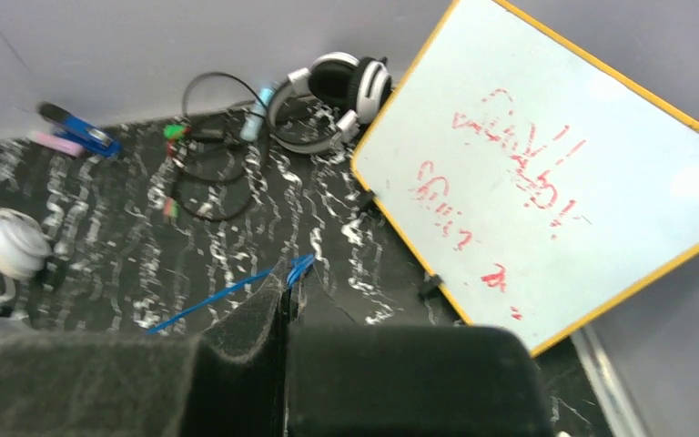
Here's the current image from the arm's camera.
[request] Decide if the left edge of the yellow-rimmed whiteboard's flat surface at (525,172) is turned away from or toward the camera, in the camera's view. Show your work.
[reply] Normal (right, down, forward): x=-0.69, y=0.02, z=-0.72
Result: away from the camera
